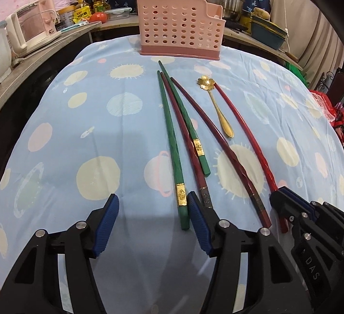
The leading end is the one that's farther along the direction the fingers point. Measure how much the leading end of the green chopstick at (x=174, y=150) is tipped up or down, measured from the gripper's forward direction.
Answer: 45 degrees up
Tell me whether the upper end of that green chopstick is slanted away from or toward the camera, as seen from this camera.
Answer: away from the camera
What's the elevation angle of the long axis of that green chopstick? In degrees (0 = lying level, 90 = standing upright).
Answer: 0 degrees
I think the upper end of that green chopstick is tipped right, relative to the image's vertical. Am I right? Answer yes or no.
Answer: no
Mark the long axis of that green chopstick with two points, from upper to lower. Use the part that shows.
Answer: (x=158, y=71) and (x=185, y=230)
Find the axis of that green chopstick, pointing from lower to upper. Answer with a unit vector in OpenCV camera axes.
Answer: (-0.13, -0.87, 0.48)
